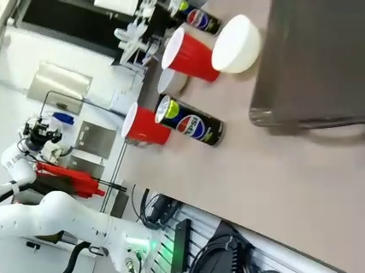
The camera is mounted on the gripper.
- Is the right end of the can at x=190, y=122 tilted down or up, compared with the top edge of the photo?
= down
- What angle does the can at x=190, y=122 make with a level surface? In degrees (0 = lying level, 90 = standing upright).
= 88 degrees
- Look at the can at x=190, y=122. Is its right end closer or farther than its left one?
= farther
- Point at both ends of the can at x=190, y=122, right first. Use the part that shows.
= x=221, y=136 and x=157, y=108
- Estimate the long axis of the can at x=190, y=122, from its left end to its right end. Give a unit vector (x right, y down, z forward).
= (0.85, 0.35, 0.39)
